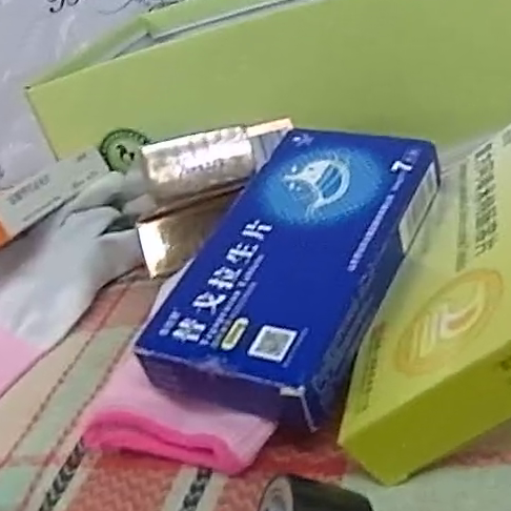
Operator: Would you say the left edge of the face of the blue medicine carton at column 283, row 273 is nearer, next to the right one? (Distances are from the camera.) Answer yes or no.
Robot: no
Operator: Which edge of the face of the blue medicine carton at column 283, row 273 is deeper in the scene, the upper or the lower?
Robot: upper
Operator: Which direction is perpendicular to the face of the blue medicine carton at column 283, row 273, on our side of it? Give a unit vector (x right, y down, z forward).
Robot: (-0.25, -0.72, -0.65)
